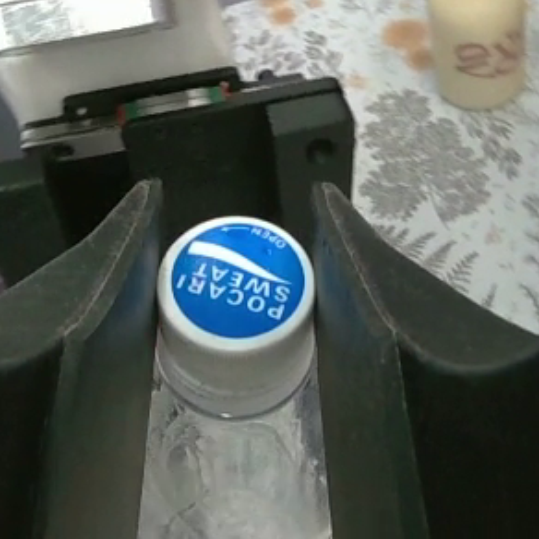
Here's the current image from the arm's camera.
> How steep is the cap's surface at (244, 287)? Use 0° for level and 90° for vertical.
19°
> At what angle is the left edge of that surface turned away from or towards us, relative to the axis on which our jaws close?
towards by 3°
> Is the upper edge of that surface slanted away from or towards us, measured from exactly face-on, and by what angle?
away by 23°
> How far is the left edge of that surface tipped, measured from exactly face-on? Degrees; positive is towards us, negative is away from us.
3
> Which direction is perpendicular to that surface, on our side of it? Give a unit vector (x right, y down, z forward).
(0.07, -0.42, -0.91)
